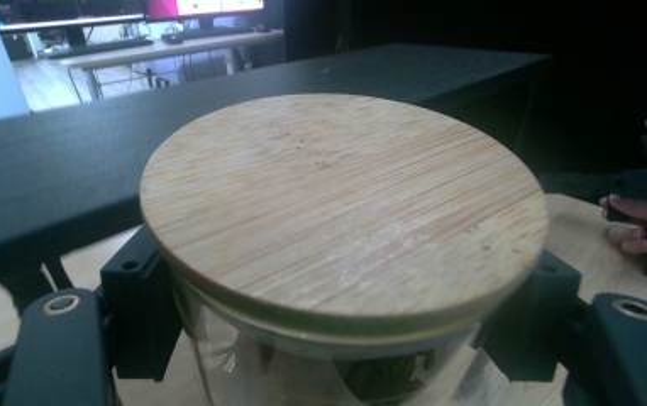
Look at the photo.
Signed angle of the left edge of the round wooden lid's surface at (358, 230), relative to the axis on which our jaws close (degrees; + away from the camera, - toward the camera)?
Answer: 0
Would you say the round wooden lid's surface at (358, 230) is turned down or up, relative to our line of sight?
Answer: Up.
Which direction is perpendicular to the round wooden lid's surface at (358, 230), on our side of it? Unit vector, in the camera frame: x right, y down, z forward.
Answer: (0.07, -0.78, -0.63)
